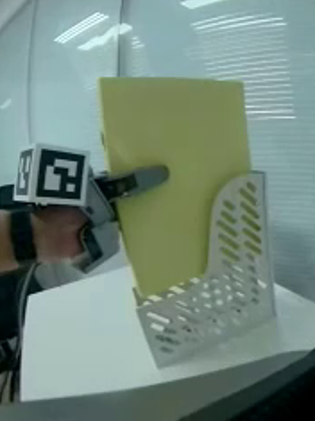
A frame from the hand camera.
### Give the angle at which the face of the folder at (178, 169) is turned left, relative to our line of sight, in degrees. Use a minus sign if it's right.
-17

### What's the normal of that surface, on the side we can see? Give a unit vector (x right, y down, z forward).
(0.22, 0.15, -0.96)

